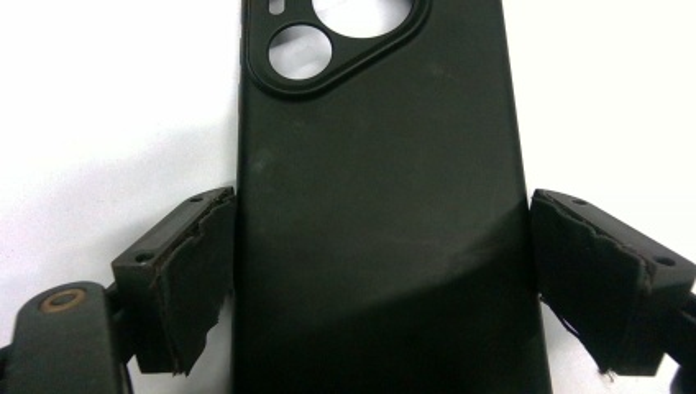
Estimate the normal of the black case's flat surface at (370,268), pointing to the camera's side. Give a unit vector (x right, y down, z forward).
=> (-0.06, -0.05, -1.00)
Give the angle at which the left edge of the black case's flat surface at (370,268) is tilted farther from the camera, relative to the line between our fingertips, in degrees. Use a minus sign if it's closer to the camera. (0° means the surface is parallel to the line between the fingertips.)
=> 3
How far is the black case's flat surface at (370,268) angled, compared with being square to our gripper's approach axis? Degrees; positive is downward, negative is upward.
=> -21
